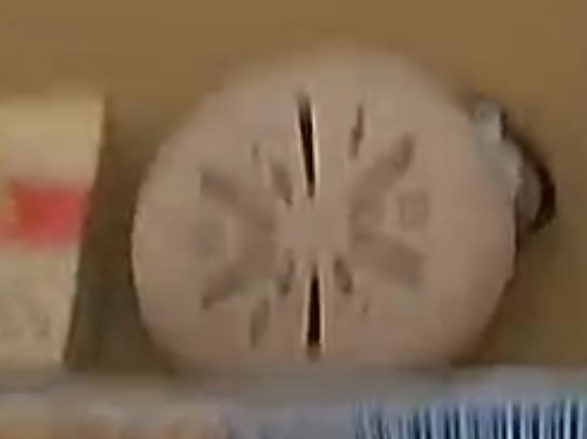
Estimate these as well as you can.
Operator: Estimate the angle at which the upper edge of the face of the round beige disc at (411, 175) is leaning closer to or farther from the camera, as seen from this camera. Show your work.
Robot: Normal (right, down, forward): (-0.30, -0.29, -0.91)
Result: 19 degrees farther from the camera
